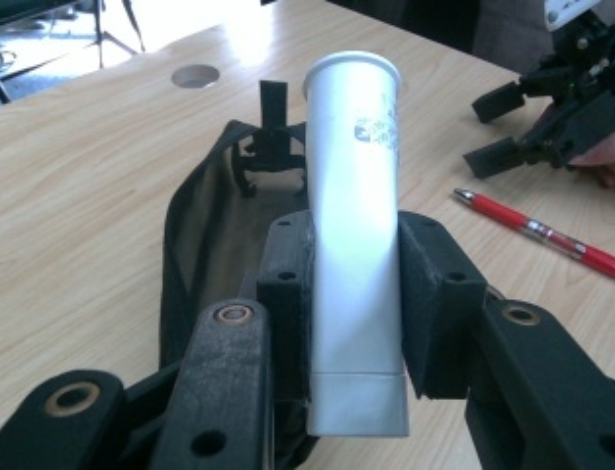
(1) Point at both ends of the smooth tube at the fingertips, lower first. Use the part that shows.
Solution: (359,435) and (348,51)
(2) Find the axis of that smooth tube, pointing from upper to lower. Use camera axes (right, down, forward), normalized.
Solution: x=-0.01, y=0.94, z=-0.34
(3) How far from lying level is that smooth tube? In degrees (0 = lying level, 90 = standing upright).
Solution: 21 degrees
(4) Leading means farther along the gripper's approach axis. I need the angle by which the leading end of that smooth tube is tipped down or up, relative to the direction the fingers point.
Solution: 53 degrees up
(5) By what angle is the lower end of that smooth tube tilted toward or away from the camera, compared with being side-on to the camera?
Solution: 23 degrees toward
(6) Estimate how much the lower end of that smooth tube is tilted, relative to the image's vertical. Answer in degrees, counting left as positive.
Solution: -2
